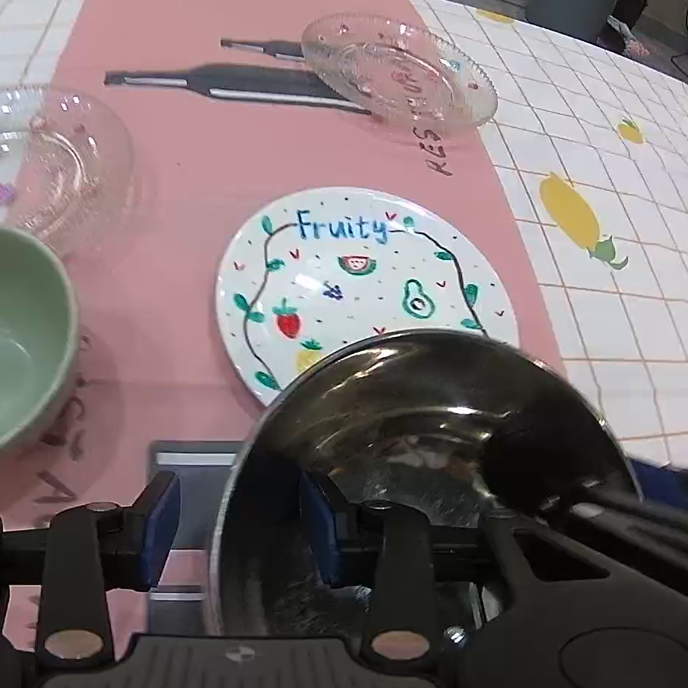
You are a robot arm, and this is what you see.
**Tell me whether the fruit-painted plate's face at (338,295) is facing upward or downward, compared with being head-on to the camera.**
Up

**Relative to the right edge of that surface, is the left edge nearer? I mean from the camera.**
Yes

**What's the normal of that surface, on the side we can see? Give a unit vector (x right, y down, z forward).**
x=0.26, y=-0.47, z=-0.84

